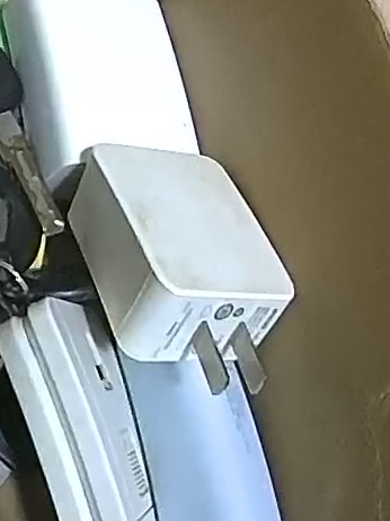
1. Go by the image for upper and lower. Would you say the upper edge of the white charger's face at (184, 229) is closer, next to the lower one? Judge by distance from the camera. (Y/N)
N
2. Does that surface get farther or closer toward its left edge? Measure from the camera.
closer
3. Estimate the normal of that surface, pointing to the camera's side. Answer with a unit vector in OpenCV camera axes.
(0.41, -0.71, -0.58)
